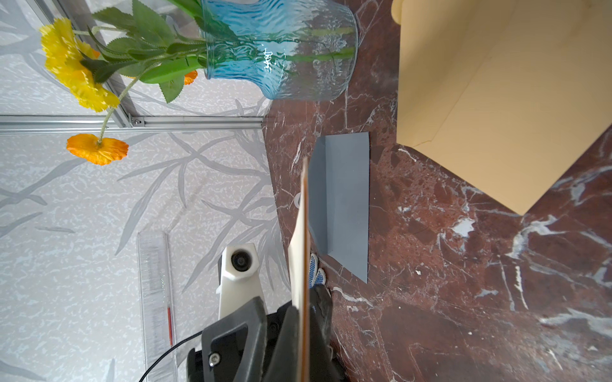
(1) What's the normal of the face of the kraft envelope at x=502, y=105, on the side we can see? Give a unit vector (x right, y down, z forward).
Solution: [-0.88, 0.13, -0.45]
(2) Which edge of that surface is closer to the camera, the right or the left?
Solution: the right edge
